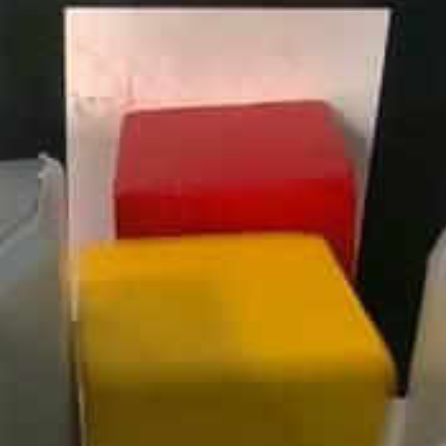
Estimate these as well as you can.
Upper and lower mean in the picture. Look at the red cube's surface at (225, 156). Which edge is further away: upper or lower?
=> Upper.
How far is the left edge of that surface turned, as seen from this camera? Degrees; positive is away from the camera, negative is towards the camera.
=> -1
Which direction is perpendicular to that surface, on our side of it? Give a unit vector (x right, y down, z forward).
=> (0.01, -0.90, -0.44)
